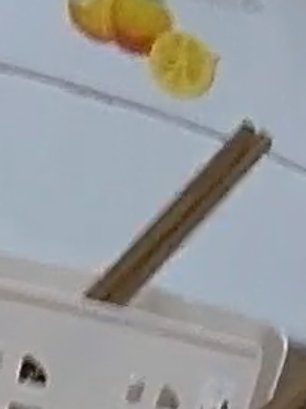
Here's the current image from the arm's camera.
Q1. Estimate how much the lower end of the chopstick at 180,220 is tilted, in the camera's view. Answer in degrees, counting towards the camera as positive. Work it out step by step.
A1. Ends: lower 95,310; upper 262,130
Axis, upper to lower (right, down, forward): (-0.69, 0.73, 0.00)
Result: 1

